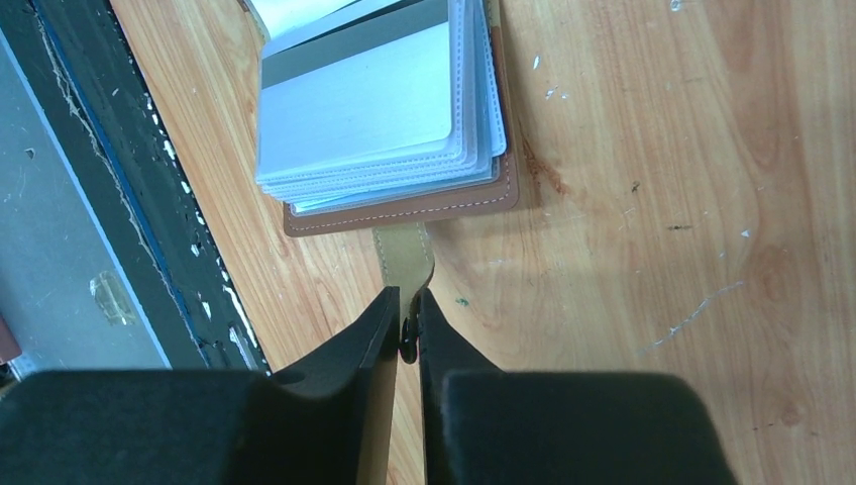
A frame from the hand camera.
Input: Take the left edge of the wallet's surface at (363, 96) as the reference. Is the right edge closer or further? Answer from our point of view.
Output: closer
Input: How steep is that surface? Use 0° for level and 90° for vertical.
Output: 26°
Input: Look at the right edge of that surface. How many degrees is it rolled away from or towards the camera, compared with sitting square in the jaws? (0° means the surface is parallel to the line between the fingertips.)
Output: 30° towards
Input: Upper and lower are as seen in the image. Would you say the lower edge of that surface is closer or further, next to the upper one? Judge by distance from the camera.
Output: closer
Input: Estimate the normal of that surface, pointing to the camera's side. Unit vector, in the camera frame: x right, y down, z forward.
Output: (-0.49, -0.10, -0.86)
